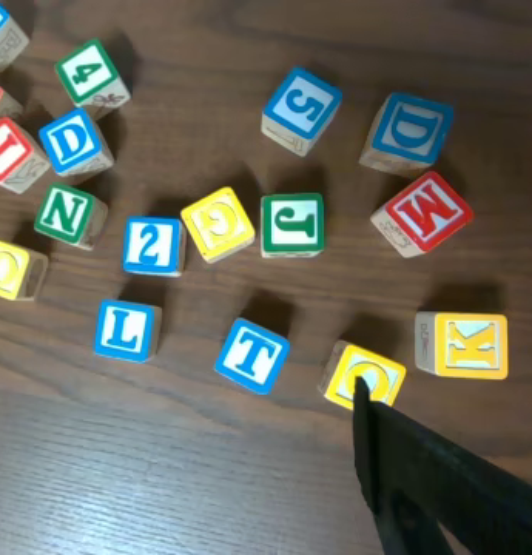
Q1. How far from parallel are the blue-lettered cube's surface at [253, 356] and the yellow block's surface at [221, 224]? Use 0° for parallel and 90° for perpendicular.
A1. 1°

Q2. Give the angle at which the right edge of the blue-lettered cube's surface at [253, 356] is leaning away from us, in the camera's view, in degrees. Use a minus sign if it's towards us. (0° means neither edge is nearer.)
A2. 0

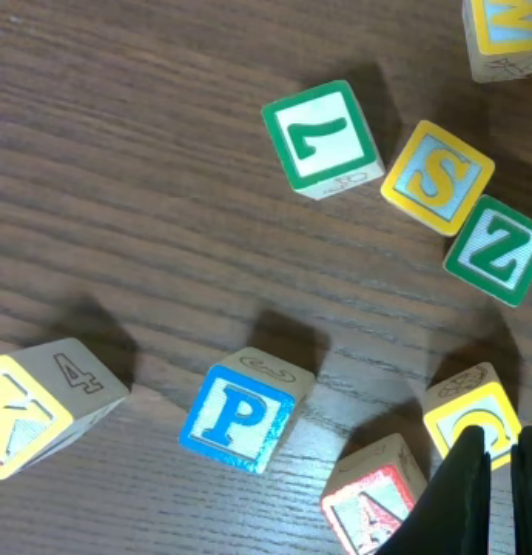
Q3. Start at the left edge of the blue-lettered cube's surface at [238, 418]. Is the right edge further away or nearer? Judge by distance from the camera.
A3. nearer

